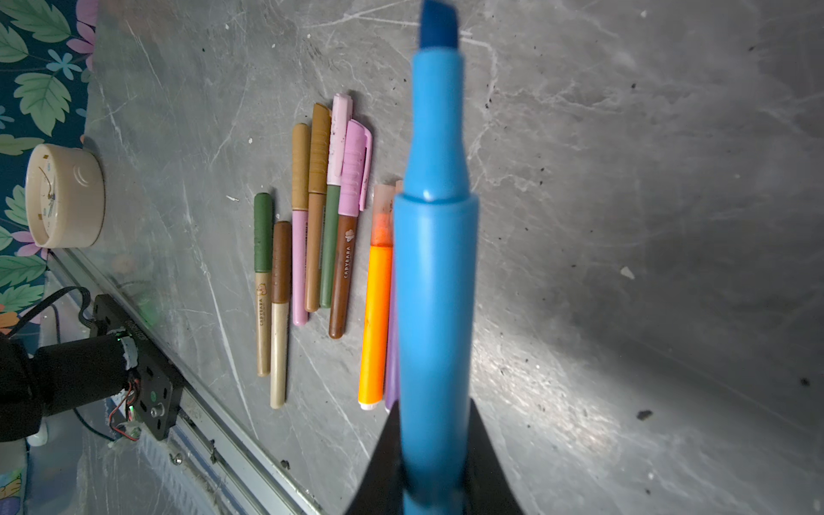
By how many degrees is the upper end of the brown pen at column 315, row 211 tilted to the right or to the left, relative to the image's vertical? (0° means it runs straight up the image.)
Right by 3°.

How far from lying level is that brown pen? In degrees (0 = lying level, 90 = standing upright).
2°.

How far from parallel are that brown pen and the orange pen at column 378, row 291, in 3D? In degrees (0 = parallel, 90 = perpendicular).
3°.

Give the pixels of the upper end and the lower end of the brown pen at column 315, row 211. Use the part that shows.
column 321, row 104 and column 311, row 312

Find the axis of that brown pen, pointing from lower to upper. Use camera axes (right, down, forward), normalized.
x=0.08, y=-0.99, z=-0.12

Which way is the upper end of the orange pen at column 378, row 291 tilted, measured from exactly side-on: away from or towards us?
Towards.

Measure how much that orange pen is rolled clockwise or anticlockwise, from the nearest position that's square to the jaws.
Clockwise by 5°.

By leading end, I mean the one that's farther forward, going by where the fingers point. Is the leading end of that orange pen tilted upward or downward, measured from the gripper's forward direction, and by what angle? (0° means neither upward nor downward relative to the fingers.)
Up by 66°.

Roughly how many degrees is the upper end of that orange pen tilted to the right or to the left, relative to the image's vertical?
Right by 3°.

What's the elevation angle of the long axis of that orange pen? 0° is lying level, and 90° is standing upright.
0°.

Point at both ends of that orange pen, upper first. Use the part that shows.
column 384, row 184 and column 371, row 409

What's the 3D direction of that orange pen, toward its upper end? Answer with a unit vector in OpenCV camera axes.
x=0.07, y=-0.99, z=-0.08

